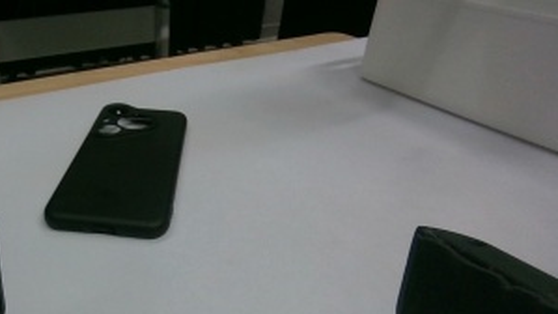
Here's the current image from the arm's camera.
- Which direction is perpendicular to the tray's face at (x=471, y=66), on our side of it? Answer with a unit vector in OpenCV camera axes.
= x=-0.71, y=0.28, z=-0.65
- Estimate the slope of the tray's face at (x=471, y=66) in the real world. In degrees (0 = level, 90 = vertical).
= 87°
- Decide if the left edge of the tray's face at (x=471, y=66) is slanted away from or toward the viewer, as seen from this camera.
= away
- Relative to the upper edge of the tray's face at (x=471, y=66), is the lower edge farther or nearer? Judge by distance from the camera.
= farther
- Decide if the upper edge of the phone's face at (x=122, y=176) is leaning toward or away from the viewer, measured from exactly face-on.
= away
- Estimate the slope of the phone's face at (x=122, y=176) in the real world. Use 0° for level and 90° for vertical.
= 1°
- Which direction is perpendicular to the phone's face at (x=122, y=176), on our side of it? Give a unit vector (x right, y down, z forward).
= x=0.19, y=-0.86, z=-0.48
